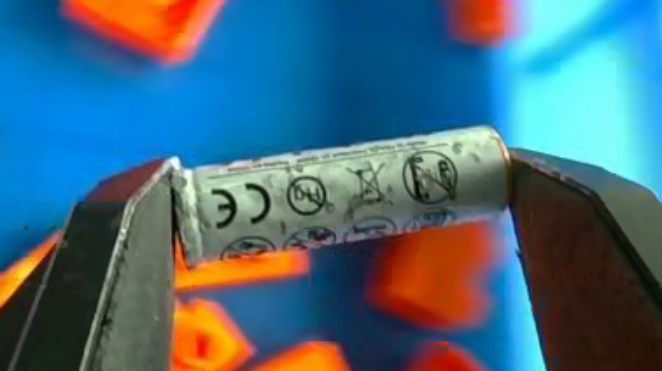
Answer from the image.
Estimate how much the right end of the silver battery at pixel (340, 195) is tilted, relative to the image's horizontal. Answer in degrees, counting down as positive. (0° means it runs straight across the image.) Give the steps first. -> Ends: right (510, 169); left (177, 220)
Result: -9
